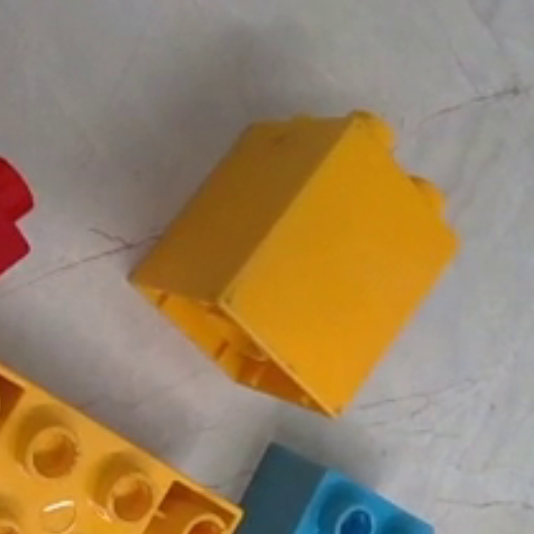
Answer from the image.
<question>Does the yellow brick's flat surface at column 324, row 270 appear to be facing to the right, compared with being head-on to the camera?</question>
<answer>Yes</answer>
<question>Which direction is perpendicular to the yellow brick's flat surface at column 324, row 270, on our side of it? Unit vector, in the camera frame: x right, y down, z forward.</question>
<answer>x=0.55, y=0.08, z=-0.83</answer>
